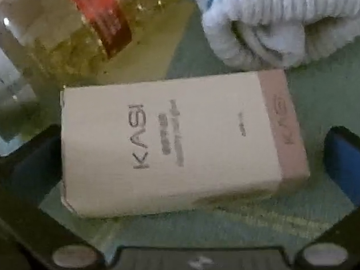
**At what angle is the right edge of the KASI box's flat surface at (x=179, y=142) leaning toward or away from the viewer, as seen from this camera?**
0°.

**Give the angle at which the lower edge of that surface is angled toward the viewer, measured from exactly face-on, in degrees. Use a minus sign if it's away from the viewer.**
23

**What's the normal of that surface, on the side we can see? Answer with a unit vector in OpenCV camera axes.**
x=0.00, y=-0.40, z=-0.92

